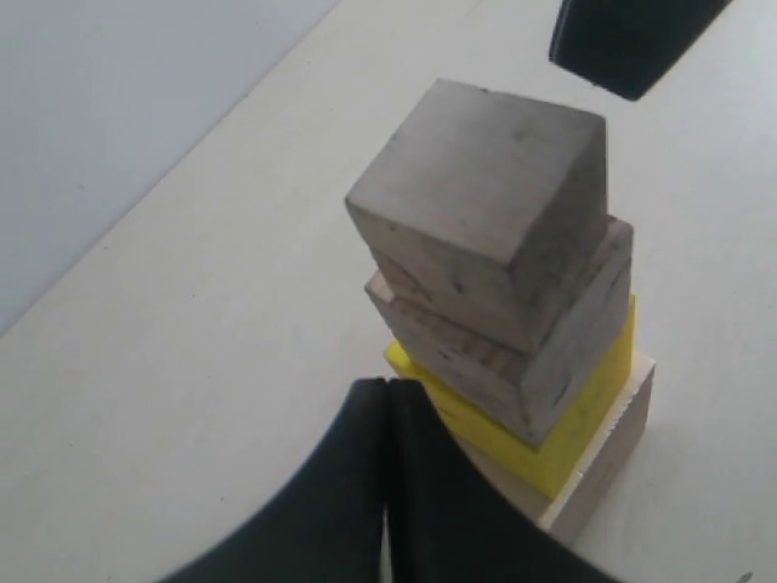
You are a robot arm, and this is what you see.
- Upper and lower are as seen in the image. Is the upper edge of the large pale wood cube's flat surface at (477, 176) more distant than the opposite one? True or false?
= true
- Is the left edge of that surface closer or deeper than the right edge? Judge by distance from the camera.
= deeper
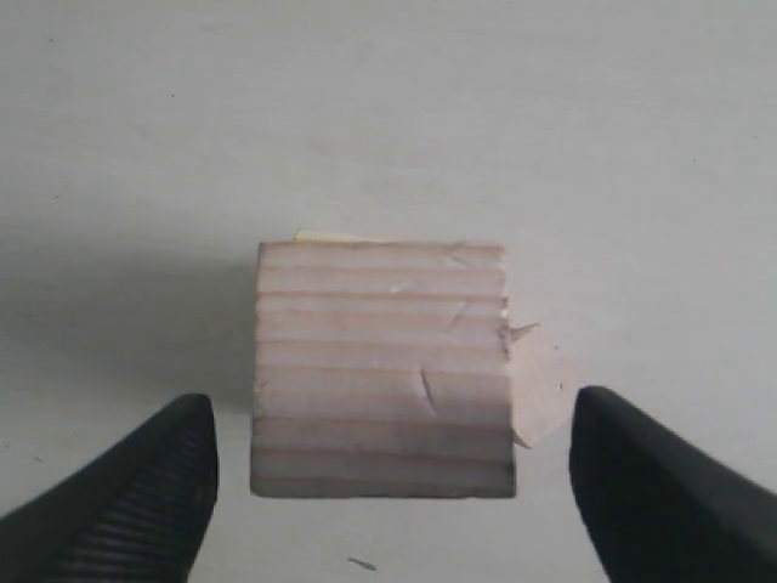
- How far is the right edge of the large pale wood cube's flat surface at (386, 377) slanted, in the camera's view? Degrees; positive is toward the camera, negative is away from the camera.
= -1
